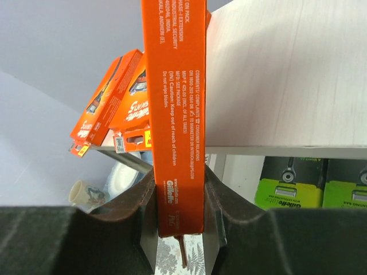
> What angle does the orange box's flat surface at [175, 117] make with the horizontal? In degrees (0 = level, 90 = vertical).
68°.
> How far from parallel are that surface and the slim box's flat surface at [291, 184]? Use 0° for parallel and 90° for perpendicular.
67°.
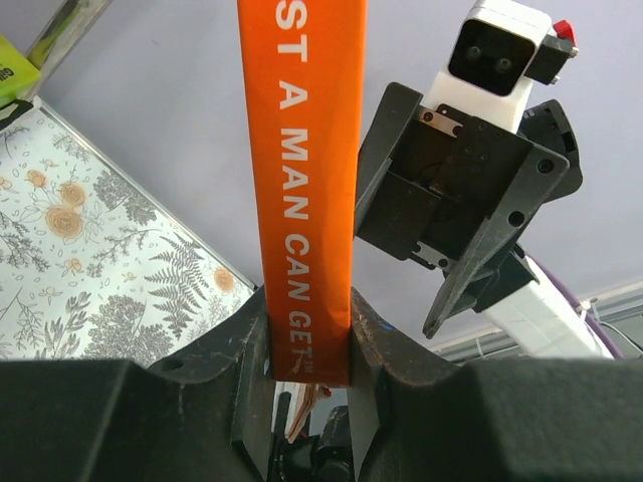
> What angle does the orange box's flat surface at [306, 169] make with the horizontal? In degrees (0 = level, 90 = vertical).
82°.
